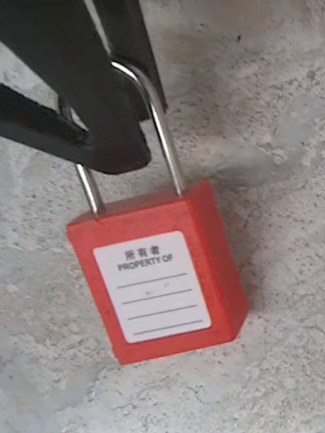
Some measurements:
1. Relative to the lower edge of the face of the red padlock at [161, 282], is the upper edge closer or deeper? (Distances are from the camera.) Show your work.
Normal (right, down, forward): x=-0.40, y=0.12, z=-0.91
Result: Closer.
